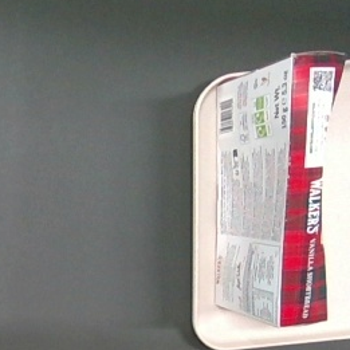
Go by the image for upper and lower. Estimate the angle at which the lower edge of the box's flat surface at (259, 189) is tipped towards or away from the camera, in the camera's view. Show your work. Normal (right, down, forward): x=-0.92, y=0.05, z=-0.40
Result: Away by 4°
